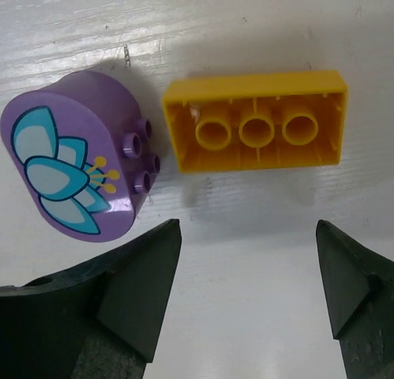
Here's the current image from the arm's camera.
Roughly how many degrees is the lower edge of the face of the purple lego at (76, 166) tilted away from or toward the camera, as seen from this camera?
31 degrees away from the camera
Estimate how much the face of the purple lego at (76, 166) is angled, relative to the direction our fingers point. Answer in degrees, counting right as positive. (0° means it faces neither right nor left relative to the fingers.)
3
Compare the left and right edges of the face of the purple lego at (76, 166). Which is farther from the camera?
the left edge
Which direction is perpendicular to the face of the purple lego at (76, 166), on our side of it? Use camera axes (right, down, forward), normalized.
x=-0.13, y=0.52, z=-0.84
